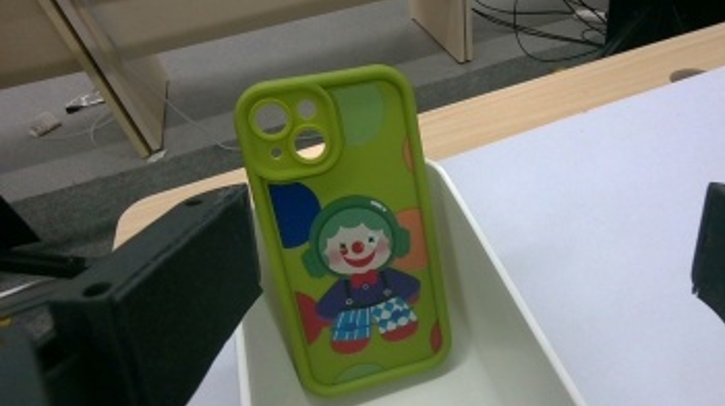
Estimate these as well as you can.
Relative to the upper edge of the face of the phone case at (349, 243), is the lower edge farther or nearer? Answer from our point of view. Farther
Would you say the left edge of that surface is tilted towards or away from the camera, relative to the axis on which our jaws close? Towards
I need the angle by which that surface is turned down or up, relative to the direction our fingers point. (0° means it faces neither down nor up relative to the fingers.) Up by 6°
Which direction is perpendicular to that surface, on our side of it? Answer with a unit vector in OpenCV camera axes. (0.07, 0.28, -0.96)
